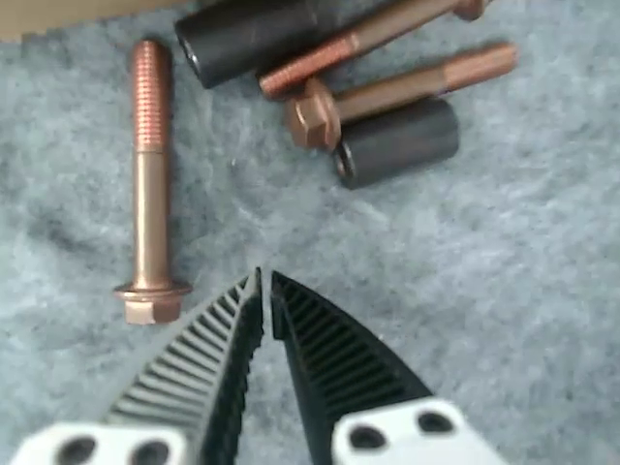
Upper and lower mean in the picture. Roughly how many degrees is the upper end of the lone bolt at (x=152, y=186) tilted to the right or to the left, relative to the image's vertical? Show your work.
Ends: upper (x=152, y=39); lower (x=151, y=324)
Result: 0°
